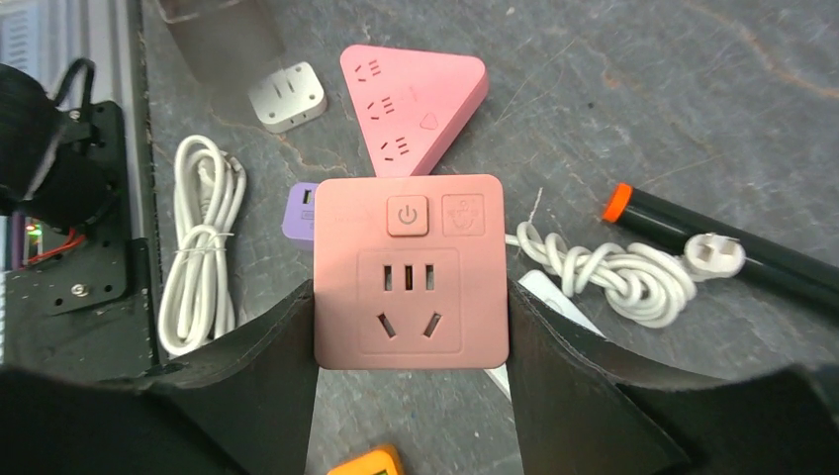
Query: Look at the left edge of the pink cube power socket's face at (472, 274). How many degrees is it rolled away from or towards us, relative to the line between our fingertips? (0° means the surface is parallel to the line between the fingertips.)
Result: away by 2°
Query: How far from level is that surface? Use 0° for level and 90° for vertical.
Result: 13°
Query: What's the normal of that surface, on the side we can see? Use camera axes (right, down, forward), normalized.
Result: [-0.04, -0.09, -0.99]
